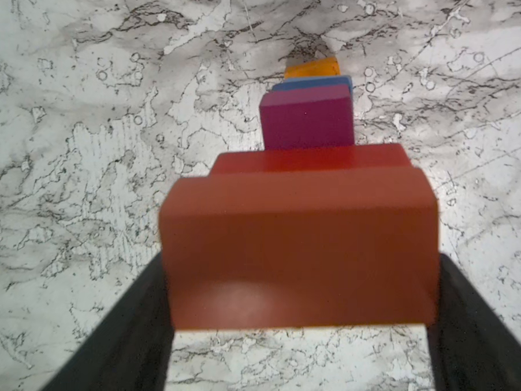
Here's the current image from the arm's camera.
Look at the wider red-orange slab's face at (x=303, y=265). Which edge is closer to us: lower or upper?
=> upper
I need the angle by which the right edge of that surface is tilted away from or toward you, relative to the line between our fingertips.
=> 3° toward
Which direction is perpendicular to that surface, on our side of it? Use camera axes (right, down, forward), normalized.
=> x=-0.13, y=0.50, z=-0.86
